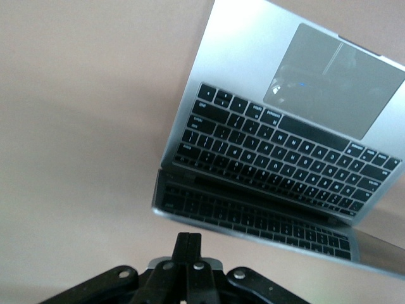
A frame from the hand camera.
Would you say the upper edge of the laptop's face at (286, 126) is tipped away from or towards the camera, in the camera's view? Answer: Towards.
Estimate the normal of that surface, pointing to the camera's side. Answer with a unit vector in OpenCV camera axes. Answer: x=0.01, y=0.45, z=-0.89
